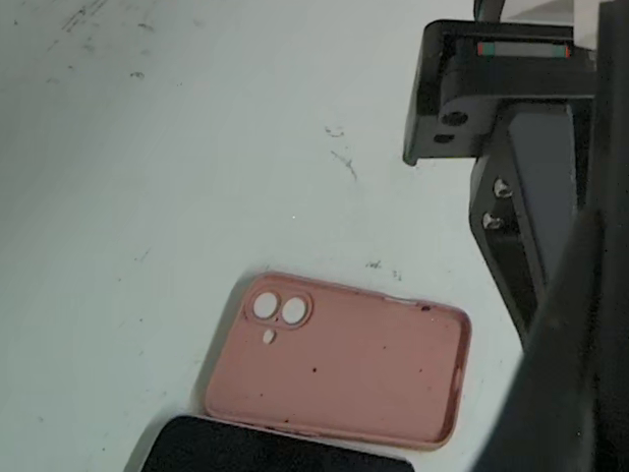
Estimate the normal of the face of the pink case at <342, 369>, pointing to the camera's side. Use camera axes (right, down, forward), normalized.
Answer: (0.10, -0.40, -0.91)
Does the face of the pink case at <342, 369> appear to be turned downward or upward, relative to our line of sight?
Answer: Up.
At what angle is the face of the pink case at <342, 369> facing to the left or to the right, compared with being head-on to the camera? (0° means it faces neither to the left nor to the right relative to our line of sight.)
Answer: 8° right.
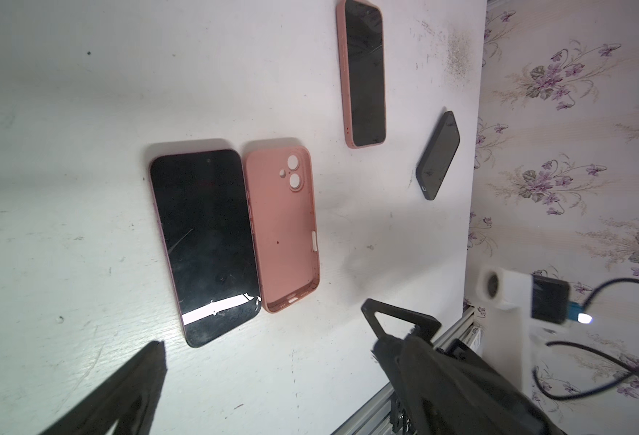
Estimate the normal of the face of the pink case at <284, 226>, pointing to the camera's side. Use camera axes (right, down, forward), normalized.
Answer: (0.70, 0.11, -0.71)
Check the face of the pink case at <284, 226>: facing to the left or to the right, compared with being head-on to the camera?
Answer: Right.
